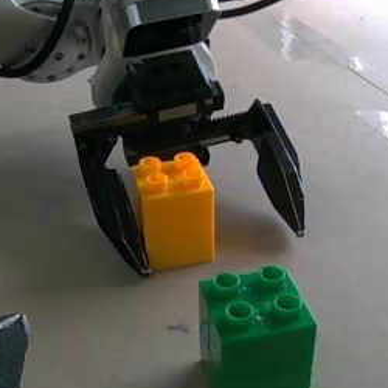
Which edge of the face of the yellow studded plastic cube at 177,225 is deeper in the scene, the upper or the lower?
lower
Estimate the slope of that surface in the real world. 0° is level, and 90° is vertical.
86°
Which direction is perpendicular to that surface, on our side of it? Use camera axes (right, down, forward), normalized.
x=0.14, y=0.43, z=-0.89
